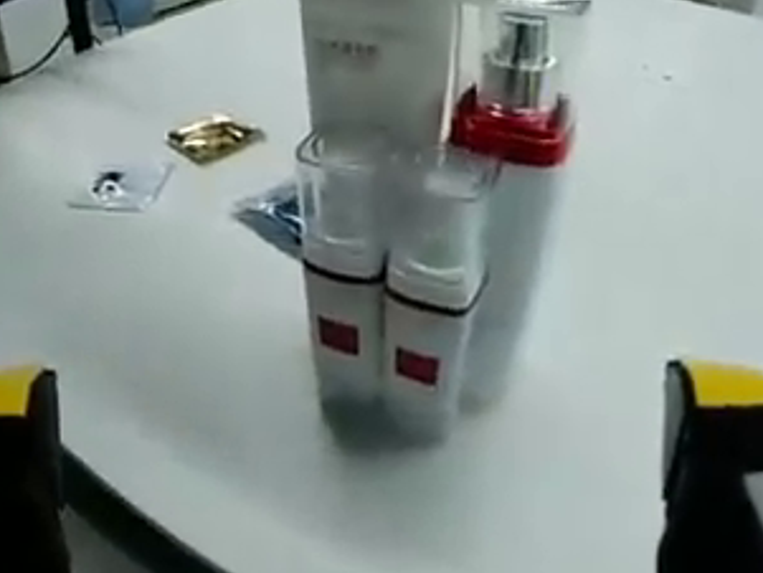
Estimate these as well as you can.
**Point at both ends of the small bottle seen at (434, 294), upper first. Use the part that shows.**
(449, 148) and (415, 439)

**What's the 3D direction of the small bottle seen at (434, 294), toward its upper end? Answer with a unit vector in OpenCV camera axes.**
[0.04, -0.80, -0.60]

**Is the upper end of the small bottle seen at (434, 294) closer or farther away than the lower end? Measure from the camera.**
Closer.

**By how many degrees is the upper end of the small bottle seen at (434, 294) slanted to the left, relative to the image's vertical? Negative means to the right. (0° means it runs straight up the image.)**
-7

